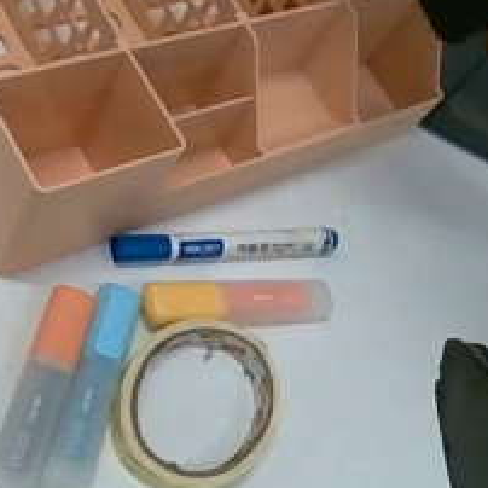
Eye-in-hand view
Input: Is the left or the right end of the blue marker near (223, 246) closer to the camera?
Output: The left end.
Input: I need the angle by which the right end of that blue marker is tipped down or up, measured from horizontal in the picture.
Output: 2 degrees up.
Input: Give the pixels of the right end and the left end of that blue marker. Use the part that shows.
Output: (337, 242) and (110, 251)
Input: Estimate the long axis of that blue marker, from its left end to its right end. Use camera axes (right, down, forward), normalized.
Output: x=0.85, y=-0.03, z=0.53
